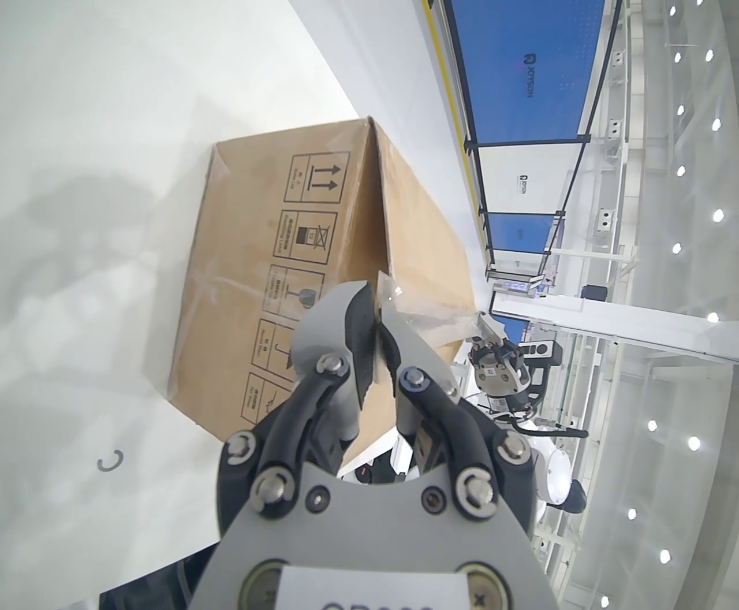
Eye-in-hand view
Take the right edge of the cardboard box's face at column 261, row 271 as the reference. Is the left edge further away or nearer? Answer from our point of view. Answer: further away
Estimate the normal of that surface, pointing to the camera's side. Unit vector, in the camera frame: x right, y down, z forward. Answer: (-0.47, -0.07, -0.88)
